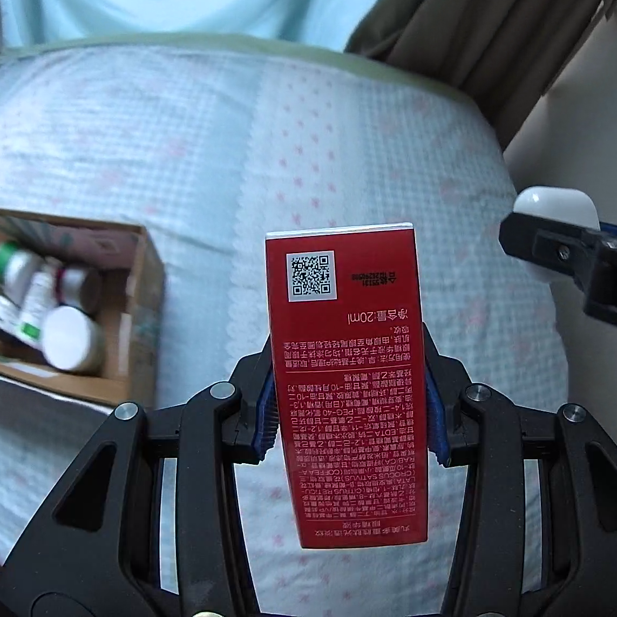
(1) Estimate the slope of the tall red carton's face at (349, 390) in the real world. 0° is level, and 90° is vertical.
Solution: 24 deg
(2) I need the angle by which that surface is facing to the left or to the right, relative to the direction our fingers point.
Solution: 1 deg to the right
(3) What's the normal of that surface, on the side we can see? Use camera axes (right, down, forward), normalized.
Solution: (-0.10, 0.05, -0.99)
